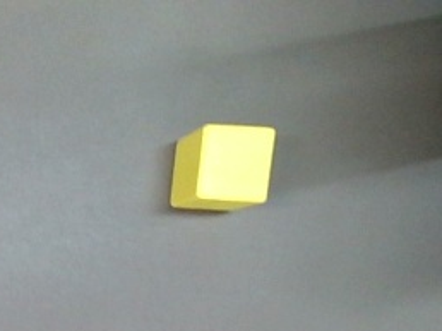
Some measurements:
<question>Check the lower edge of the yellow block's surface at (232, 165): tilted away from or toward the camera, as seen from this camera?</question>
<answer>Toward.</answer>
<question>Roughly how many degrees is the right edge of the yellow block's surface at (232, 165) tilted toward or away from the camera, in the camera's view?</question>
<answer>Away by 25 degrees.</answer>
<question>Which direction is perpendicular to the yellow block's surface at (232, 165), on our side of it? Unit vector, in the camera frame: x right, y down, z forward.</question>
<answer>x=0.40, y=-0.14, z=-0.91</answer>
